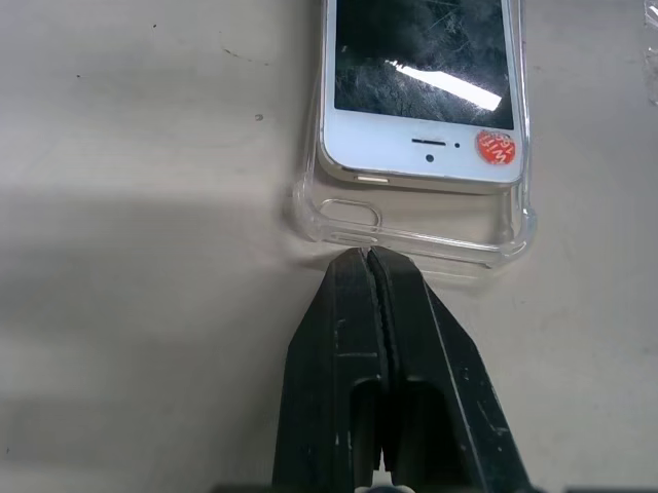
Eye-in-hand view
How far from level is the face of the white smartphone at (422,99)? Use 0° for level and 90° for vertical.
5 degrees
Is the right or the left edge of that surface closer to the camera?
the left edge
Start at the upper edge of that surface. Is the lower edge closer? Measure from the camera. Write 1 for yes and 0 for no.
1
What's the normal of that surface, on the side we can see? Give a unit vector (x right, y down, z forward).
[0.12, -0.24, -0.96]
